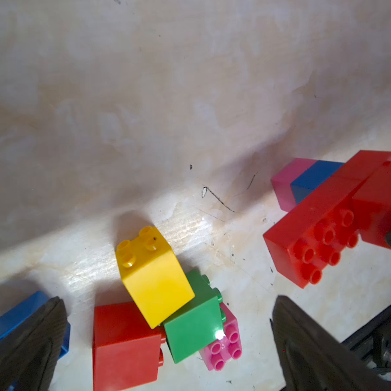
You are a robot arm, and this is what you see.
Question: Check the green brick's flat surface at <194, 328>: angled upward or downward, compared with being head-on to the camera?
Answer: downward

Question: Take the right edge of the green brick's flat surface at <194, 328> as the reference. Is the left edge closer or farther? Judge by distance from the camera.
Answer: closer

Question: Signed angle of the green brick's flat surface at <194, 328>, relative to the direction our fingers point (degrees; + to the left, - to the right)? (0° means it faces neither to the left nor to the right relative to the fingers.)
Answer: -21

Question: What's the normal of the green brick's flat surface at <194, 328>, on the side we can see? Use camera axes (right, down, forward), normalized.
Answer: (0.46, 0.23, -0.86)

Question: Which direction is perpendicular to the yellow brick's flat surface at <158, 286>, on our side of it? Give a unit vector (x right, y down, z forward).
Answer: (0.46, 0.22, -0.86)

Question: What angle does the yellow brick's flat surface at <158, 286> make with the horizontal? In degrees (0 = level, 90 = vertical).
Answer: 0°

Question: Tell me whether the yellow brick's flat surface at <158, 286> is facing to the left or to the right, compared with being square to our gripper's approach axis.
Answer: to the right

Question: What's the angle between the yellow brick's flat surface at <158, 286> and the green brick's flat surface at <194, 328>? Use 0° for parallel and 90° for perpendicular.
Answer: 1°

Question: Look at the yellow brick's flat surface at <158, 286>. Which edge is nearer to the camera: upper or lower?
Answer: the upper edge

